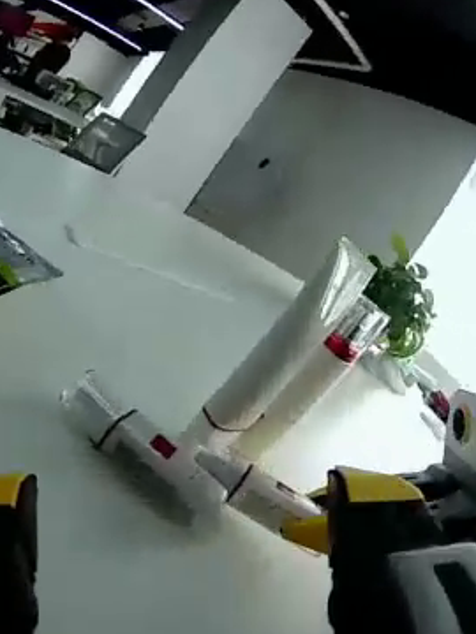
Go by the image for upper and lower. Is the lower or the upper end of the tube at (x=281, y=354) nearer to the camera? The upper end
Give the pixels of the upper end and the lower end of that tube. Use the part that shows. (x=363, y=252) and (x=192, y=450)
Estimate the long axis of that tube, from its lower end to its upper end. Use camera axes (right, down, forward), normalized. [0.60, -0.76, -0.24]
